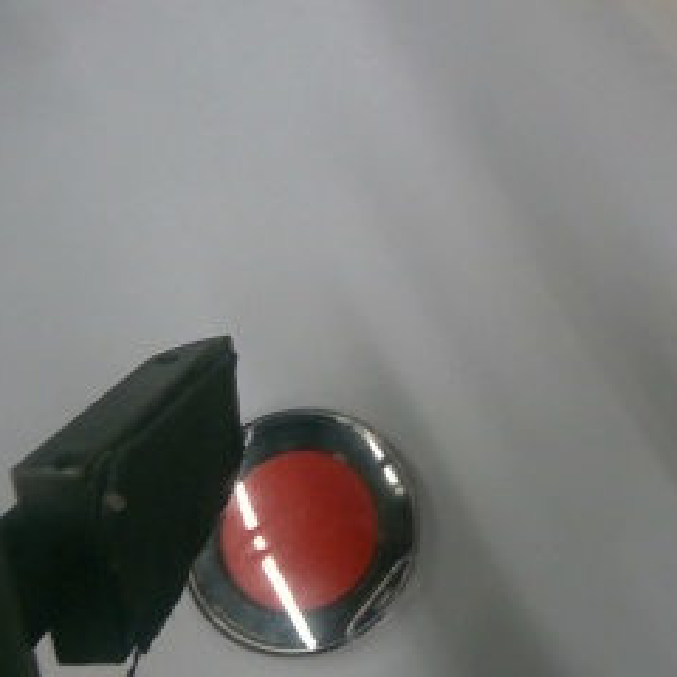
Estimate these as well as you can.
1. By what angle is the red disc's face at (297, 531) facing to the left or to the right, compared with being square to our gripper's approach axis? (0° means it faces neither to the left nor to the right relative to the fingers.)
To the right by 4 degrees.
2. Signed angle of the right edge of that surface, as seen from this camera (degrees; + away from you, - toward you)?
-9
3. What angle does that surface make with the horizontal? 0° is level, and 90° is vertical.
2 degrees.
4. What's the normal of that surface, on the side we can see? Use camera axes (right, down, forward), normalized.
x=-0.09, y=-0.29, z=-0.95
